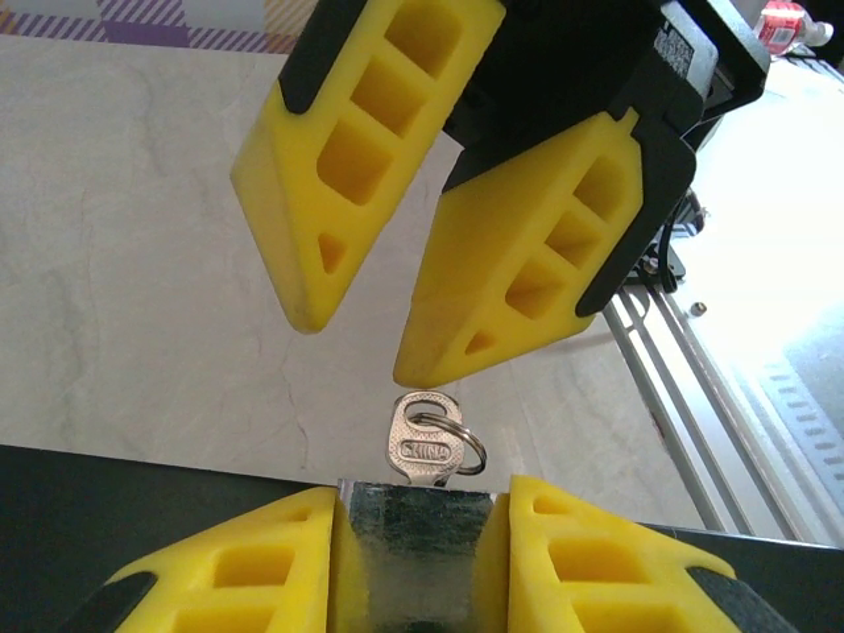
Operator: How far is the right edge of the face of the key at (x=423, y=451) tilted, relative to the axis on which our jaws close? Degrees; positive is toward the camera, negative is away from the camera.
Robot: -4
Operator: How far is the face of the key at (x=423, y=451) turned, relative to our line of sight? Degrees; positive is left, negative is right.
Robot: -4
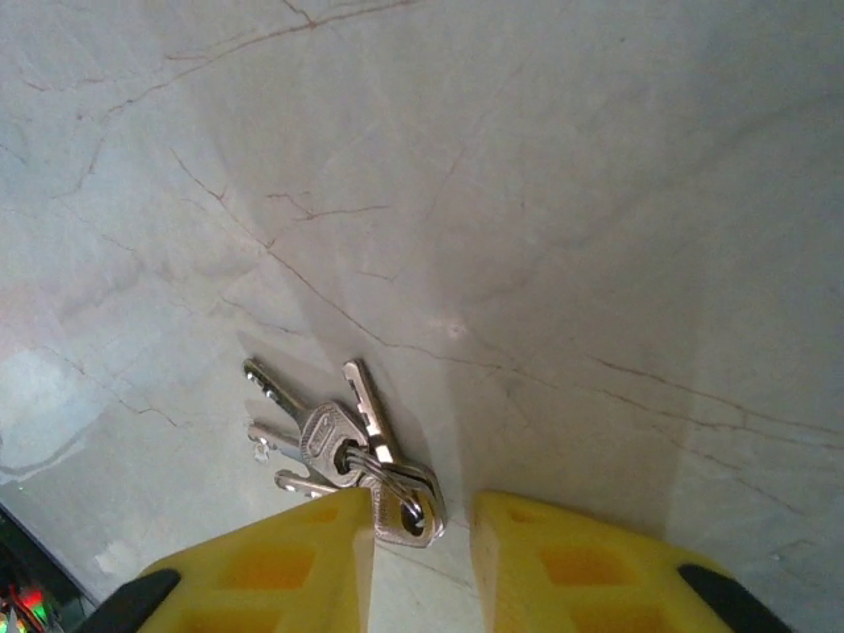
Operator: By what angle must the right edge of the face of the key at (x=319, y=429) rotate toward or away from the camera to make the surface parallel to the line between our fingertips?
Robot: Turn it 32° away from the camera
